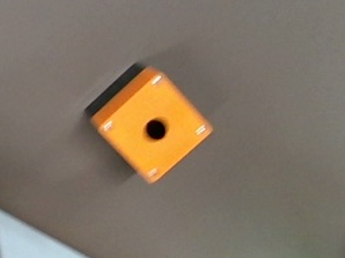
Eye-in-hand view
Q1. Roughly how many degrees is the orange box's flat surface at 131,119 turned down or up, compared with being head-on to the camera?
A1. Down by 16 degrees.

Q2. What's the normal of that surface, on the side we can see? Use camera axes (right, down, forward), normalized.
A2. [0.36, 0.29, -0.89]

